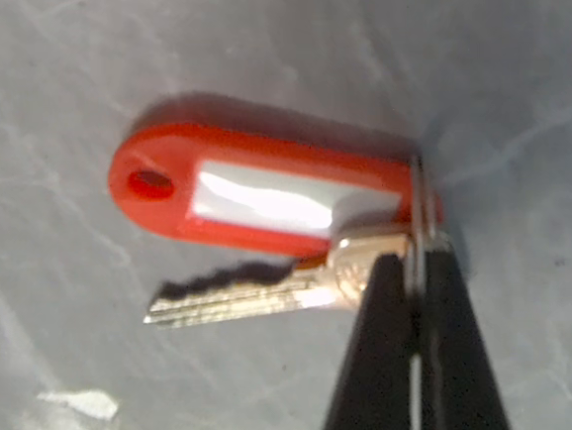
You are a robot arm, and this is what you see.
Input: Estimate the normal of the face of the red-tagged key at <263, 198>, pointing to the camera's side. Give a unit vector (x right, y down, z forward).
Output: (-0.09, 0.74, -0.67)
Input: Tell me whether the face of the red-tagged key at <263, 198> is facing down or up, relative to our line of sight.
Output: down
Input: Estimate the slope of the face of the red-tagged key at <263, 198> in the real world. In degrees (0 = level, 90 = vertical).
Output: 0 deg
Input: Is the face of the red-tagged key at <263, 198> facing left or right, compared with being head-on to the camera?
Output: left
